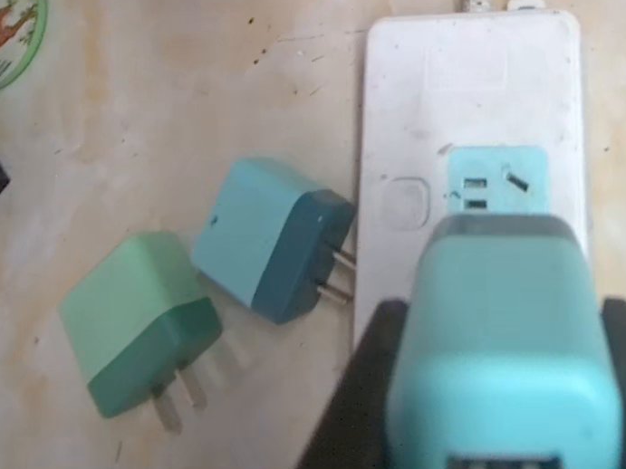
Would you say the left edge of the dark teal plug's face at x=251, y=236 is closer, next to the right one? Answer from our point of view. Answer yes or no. No
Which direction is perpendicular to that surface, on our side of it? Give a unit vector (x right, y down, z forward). (-0.51, 0.10, -0.85)
